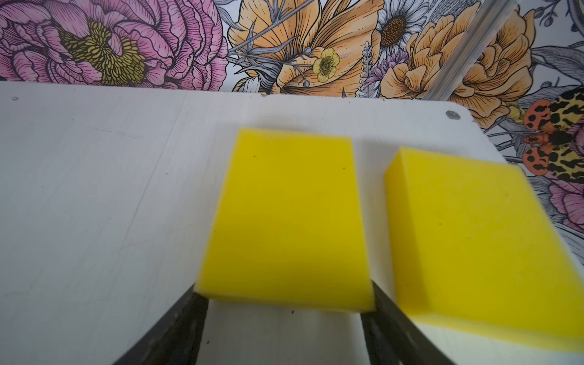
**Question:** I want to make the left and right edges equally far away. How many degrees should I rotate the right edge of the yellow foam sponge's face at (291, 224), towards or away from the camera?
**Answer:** Turn it 5 degrees towards the camera

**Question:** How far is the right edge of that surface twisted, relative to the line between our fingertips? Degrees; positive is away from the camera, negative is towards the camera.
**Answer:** 3

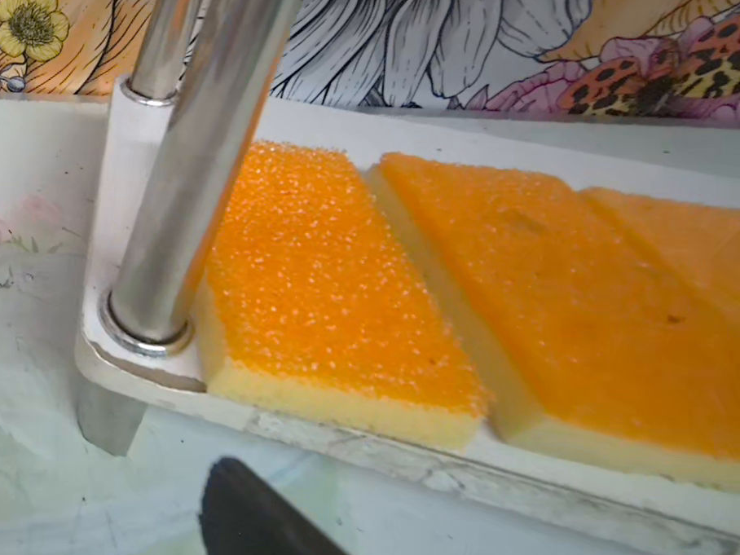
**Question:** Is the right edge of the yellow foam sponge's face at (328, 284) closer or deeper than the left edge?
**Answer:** Deeper

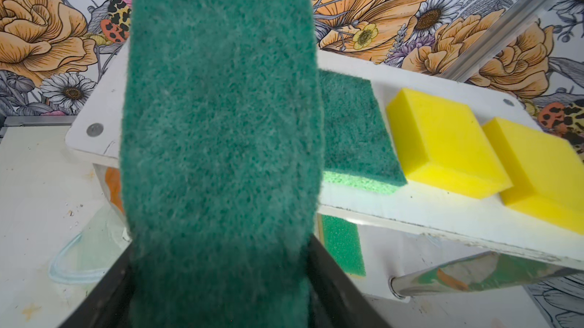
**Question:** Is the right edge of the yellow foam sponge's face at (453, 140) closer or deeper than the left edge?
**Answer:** Deeper

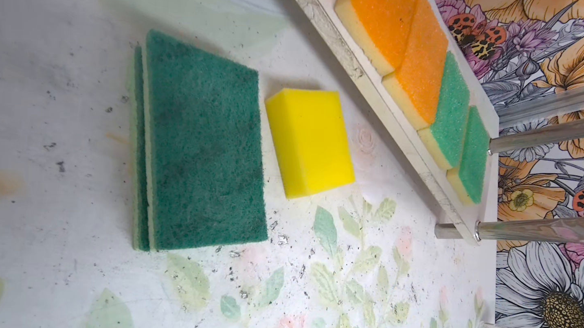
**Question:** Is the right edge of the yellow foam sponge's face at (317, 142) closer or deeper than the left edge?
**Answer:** Deeper

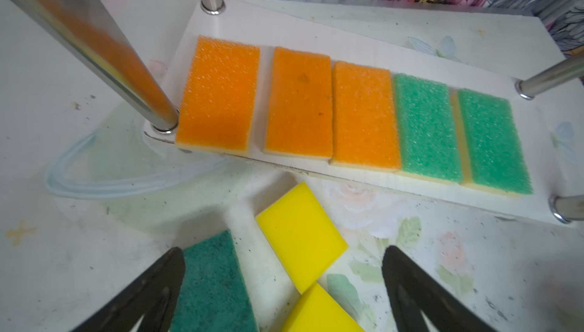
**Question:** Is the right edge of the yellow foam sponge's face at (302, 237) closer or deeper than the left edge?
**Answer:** Deeper

